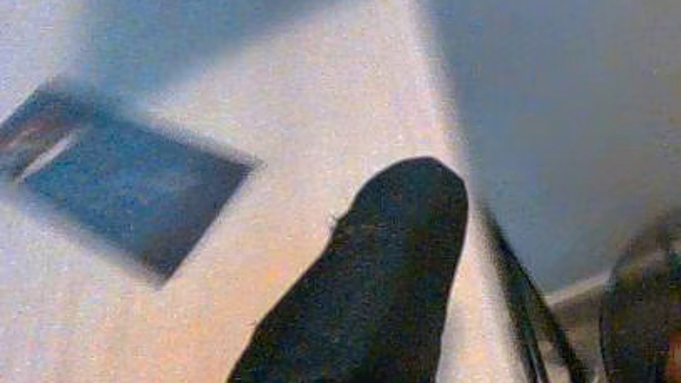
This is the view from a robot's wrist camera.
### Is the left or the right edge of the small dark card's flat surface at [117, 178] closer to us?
Right

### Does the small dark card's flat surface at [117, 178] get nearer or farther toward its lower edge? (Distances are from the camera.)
Nearer

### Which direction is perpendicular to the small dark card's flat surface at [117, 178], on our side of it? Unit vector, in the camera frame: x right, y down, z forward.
(-0.40, -0.57, -0.72)

